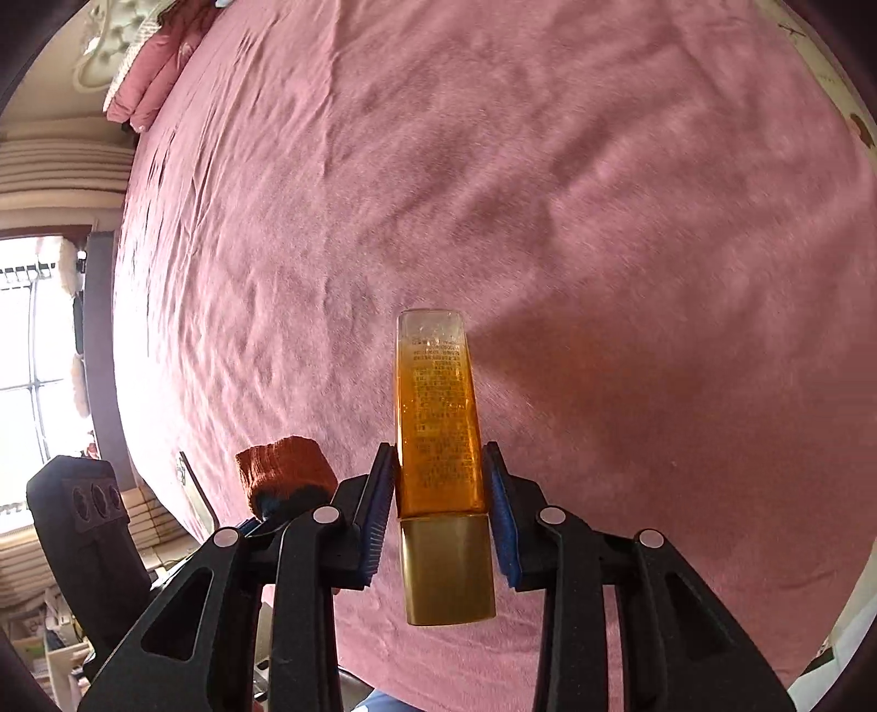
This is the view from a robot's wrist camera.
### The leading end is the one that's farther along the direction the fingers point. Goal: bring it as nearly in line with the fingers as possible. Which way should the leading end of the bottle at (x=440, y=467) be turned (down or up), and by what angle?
Turn it down by 43°

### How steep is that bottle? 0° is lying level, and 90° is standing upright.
31°

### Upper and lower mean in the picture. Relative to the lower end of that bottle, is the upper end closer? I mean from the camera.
No

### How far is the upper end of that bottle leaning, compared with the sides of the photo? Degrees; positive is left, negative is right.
4

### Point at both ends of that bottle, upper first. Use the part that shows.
(x=430, y=308) and (x=450, y=624)

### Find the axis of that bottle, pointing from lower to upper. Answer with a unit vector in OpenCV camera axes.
(-0.06, -0.82, 0.57)

